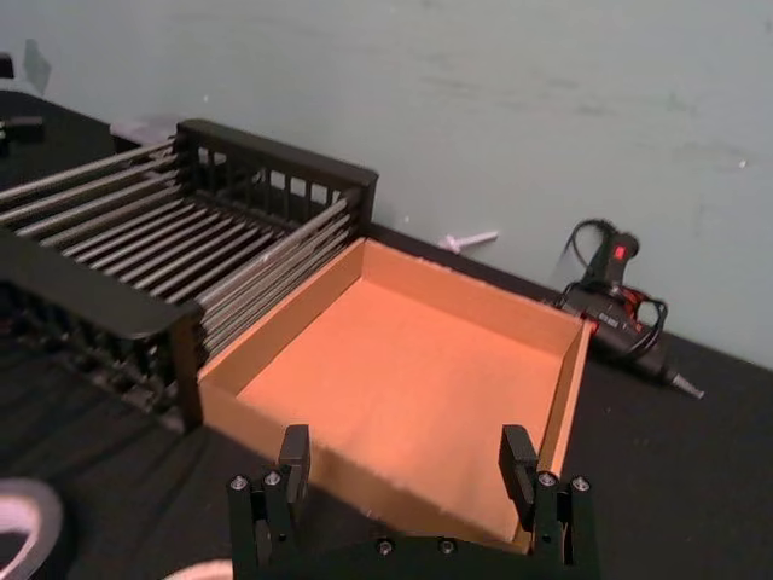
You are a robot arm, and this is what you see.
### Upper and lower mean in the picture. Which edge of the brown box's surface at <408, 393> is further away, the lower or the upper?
Upper.

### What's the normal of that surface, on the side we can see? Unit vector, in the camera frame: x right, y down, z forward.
(0.13, -0.81, -0.57)

